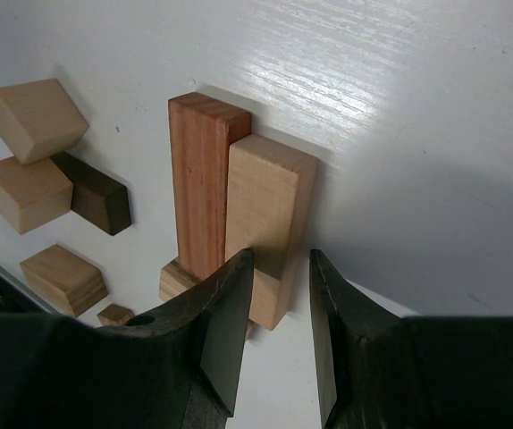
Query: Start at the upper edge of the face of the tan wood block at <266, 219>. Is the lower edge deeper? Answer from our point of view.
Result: Yep
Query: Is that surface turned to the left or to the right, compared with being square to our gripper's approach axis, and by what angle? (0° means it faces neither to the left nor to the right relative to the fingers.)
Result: To the left by 29 deg
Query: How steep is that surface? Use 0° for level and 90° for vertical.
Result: 2 deg
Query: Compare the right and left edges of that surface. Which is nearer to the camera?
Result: The right edge
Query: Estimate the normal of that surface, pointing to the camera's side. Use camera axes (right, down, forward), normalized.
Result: [-0.54, 0.47, -0.69]
